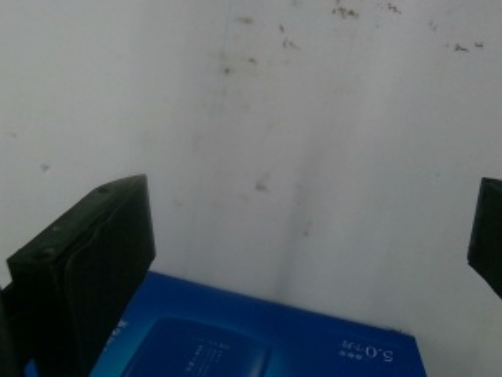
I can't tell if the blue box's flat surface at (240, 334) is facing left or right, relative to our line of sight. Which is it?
right
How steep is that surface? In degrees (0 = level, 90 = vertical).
89°
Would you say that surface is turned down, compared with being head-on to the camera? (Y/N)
N
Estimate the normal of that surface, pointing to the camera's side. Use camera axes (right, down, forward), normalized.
[0.16, -0.95, -0.27]
